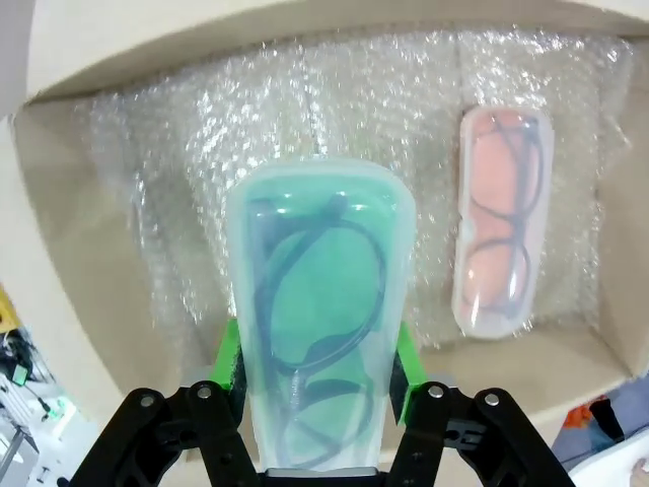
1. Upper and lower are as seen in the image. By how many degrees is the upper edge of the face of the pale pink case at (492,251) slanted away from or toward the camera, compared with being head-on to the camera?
27 degrees toward
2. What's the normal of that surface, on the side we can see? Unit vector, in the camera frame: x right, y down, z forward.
x=-0.11, y=0.41, z=-0.91
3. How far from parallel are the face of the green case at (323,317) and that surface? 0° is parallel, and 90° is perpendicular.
13 degrees
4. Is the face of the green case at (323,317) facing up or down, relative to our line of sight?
down
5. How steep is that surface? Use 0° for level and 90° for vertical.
11 degrees
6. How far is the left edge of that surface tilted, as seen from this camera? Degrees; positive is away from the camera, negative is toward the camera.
-2
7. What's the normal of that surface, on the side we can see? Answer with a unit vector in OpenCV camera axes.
x=0.03, y=0.24, z=-0.97
